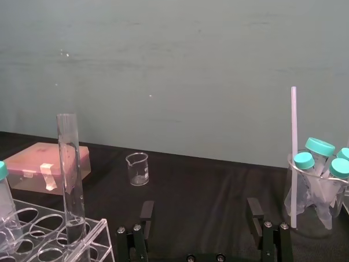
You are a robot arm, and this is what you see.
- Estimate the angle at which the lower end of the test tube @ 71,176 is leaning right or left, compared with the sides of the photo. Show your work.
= Ends: lower 77,244; upper 66,113
Result: Right by 5°
